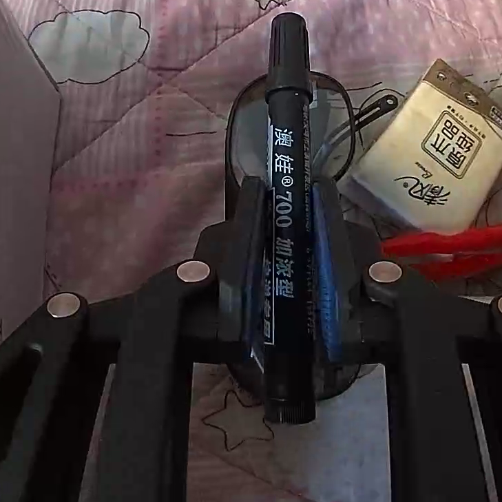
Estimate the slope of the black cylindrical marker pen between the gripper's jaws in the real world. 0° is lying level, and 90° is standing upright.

1 degree

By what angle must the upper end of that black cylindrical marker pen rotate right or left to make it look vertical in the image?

0 degrees

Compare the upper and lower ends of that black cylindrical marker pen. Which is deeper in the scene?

Upper

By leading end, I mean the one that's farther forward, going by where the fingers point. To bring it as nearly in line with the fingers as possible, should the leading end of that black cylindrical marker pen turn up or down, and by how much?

Turn it down by 44 degrees

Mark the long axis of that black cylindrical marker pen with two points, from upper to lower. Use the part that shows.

(290, 12) and (288, 423)

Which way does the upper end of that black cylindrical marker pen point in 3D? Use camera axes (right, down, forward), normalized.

(0.03, -0.99, 0.14)

